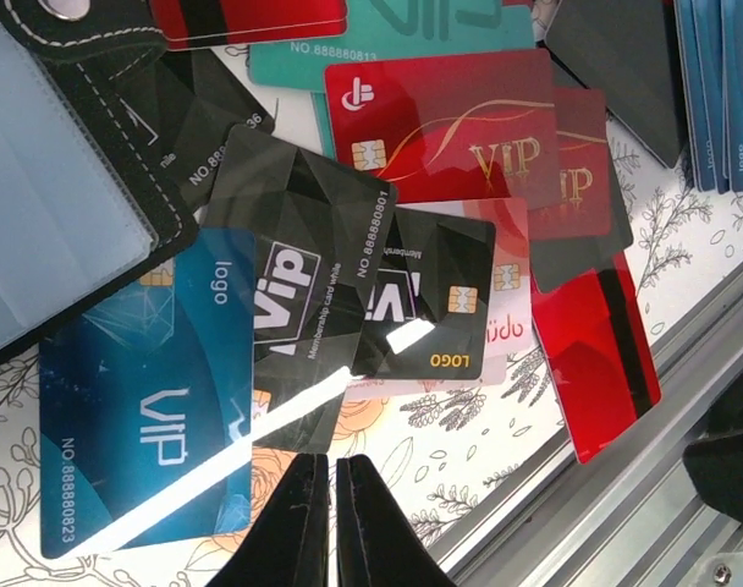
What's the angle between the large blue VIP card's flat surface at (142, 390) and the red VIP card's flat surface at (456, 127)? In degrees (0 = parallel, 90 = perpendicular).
1°
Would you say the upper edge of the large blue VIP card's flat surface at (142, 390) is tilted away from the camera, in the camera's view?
Nope
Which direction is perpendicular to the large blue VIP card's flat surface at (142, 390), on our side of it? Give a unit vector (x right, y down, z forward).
x=0.46, y=0.07, z=-0.89
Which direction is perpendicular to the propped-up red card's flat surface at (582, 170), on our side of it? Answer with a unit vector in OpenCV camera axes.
x=0.47, y=0.06, z=-0.88
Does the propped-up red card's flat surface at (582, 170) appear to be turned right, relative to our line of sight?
Yep
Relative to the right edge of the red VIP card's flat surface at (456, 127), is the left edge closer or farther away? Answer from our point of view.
Closer
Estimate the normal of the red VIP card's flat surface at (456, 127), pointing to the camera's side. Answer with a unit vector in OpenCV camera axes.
x=0.46, y=0.09, z=-0.88
